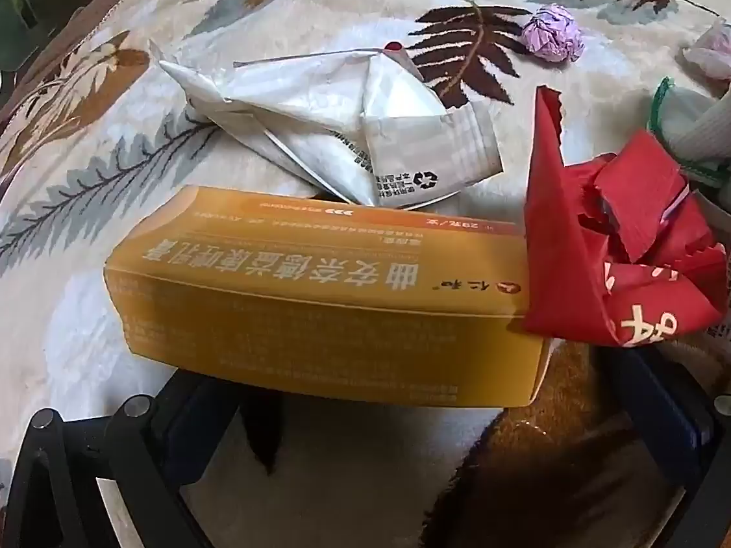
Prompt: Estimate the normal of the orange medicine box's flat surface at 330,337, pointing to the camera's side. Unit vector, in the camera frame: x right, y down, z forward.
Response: (-0.15, 0.42, -0.89)

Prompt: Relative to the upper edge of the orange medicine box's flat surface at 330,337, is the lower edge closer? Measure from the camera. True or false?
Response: false

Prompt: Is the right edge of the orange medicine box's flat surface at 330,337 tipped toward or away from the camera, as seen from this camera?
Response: toward

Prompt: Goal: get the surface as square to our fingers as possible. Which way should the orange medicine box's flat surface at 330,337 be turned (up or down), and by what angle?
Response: 0°

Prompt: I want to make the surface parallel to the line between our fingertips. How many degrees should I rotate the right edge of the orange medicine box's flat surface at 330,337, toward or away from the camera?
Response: 0°

